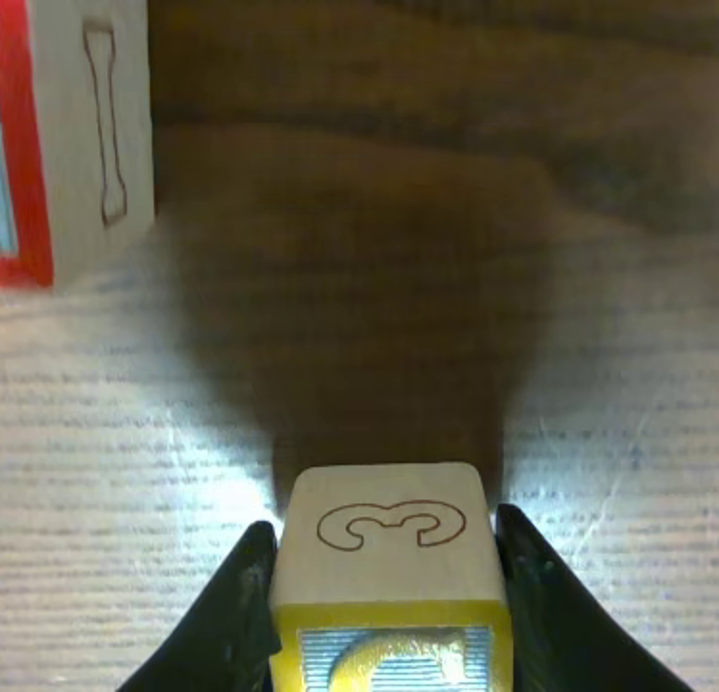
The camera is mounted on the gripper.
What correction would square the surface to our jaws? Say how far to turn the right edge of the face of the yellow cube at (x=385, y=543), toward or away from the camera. turn it 4° away from the camera
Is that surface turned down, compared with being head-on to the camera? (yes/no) no
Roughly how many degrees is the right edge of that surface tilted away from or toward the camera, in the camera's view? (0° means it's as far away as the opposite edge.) 4° toward
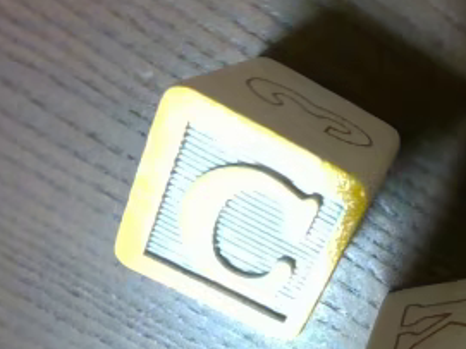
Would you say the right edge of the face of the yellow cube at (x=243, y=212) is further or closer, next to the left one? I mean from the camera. closer
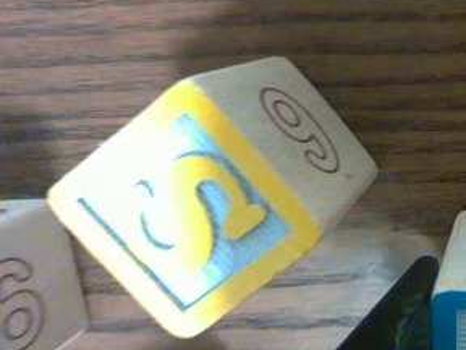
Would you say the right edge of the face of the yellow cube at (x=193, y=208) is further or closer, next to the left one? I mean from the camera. closer
